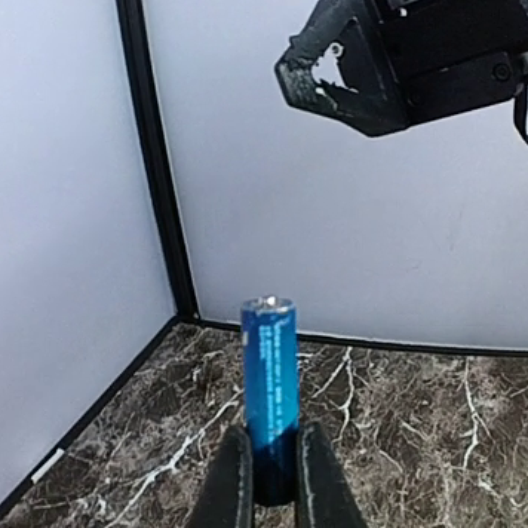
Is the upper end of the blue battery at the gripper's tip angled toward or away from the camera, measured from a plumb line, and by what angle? 28° away from the camera
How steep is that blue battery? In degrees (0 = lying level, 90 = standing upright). 61°
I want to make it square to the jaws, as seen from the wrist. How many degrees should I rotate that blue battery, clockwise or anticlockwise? turn it 1° anticlockwise
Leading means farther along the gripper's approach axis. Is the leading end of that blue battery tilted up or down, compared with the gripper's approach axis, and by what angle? 57° up
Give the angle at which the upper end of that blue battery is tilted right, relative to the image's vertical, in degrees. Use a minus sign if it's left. 0
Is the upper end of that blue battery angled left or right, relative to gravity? right
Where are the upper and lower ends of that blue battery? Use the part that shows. column 270, row 297 and column 272, row 505
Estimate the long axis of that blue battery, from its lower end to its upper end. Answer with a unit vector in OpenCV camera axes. [-0.01, -1.00, -0.01]
